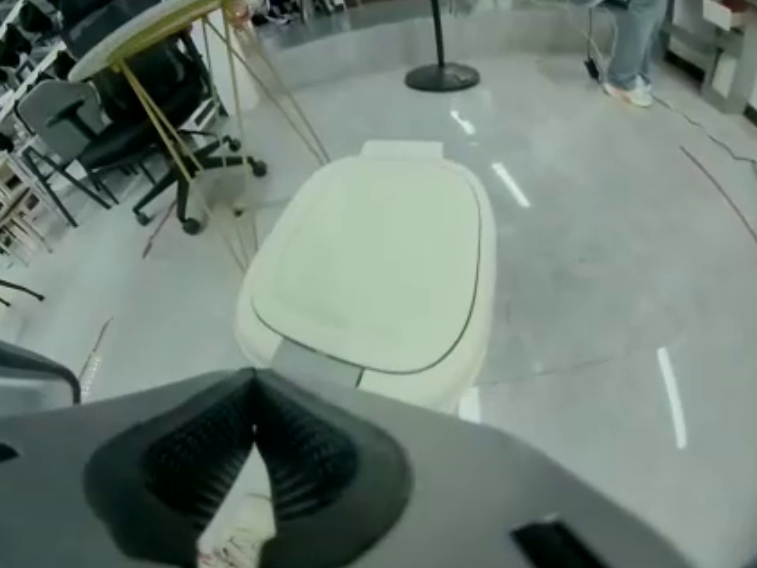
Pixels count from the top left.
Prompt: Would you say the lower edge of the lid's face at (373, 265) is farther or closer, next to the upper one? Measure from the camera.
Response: closer

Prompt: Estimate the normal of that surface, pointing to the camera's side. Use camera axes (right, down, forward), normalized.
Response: x=-0.02, y=-0.50, z=-0.86

